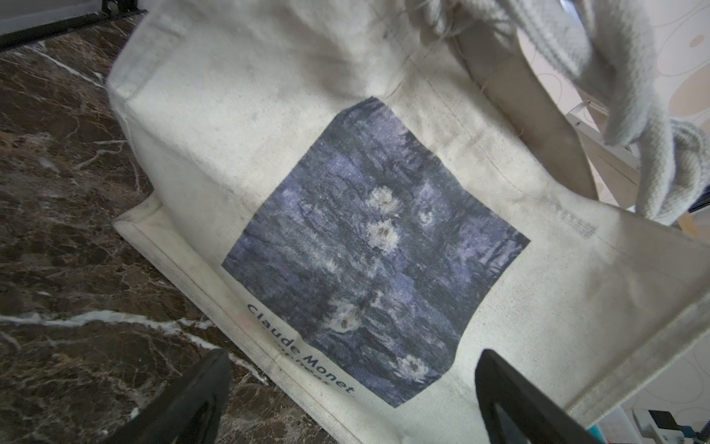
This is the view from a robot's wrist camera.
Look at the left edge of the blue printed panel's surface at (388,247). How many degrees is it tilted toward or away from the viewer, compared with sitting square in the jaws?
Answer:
away by 1°
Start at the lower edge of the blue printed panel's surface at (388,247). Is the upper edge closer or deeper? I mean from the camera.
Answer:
closer
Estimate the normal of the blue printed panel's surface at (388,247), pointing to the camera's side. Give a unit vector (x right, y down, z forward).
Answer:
(0.01, 0.10, -0.99)
